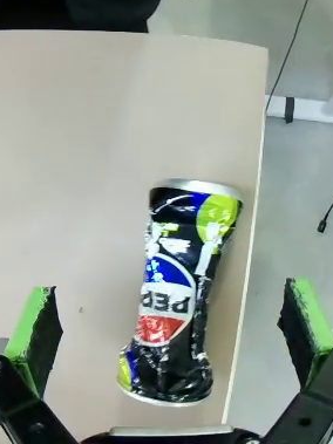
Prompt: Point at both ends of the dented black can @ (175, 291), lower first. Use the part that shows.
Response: (158, 403) and (191, 179)

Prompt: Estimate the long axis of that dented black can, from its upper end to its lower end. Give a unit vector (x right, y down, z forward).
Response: (-0.14, 0.99, -0.03)

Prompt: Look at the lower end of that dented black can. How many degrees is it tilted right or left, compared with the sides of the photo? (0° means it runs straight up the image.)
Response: 8 degrees left.

